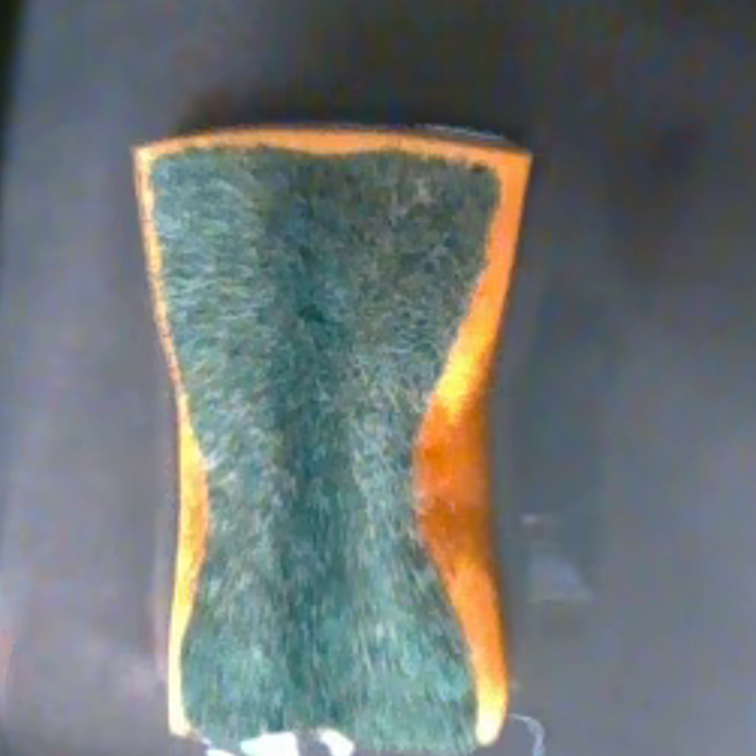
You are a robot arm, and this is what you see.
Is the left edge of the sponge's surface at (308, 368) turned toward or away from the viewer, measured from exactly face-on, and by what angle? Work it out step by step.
Normal (right, down, forward): x=-0.01, y=0.13, z=-0.99
Result: away from the viewer by 5°

